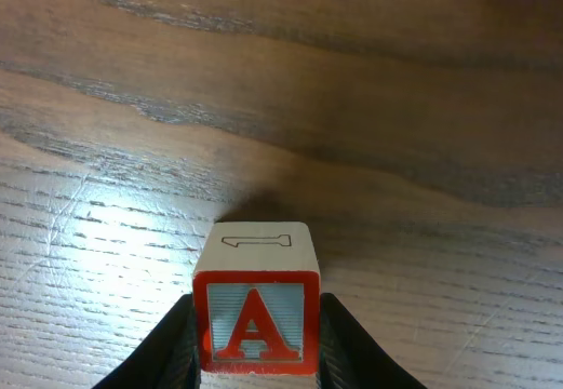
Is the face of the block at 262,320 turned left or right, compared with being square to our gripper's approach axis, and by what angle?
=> 3° left.
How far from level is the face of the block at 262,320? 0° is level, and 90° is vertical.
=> 6°.
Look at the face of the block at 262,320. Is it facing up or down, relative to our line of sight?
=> Down.
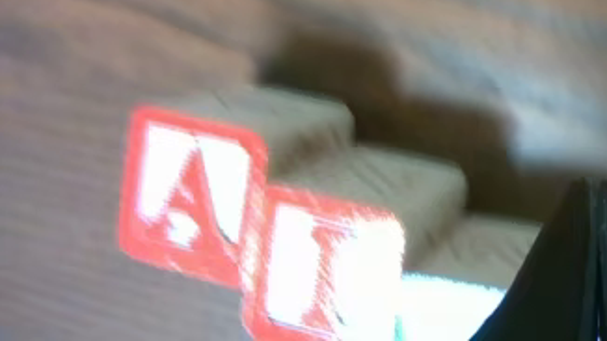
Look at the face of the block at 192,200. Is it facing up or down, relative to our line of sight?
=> Down.
